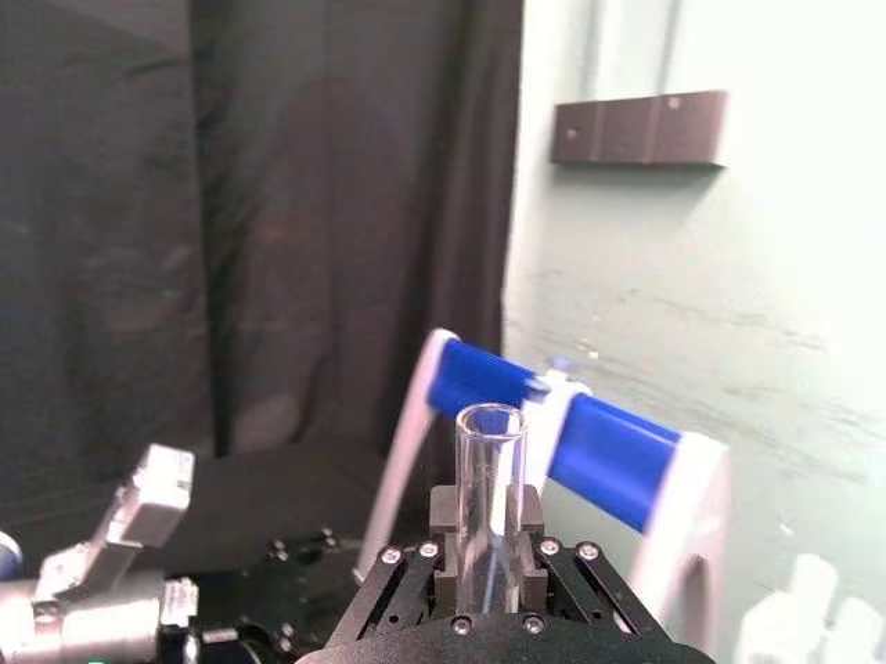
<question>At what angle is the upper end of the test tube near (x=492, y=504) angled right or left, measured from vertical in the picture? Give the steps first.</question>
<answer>Ends: upper (x=497, y=404); lower (x=486, y=614)
Result: 3 degrees right</answer>
